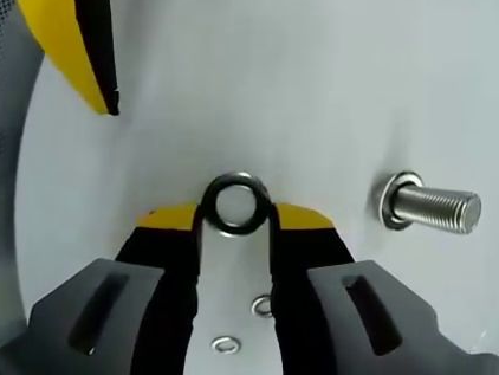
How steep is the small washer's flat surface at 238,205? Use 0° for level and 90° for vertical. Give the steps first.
Normal (right, down, forward): x=0.06, y=0.16, z=-0.98
Up: x=0.08, y=0.15, z=-0.99
Result: 1°
